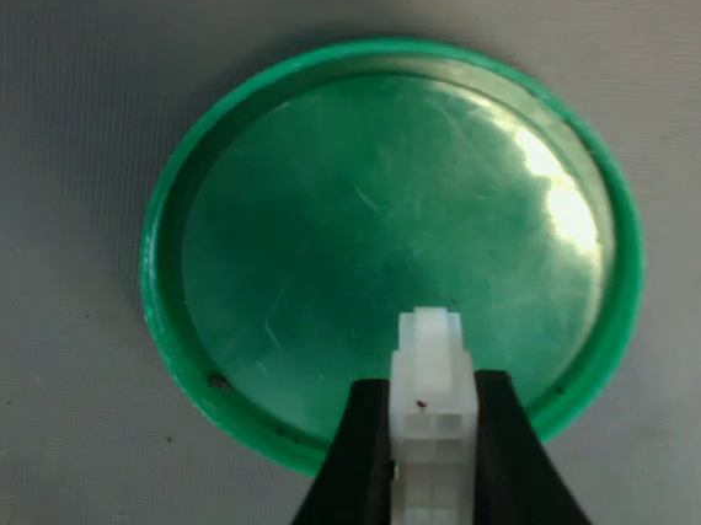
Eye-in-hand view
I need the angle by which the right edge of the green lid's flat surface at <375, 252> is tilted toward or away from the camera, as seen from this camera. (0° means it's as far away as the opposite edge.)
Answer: 4 deg away from the camera
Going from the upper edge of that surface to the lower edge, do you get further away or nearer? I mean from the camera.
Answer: Further away
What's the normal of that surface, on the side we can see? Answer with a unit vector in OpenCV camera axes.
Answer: [0.04, 0.40, -0.91]
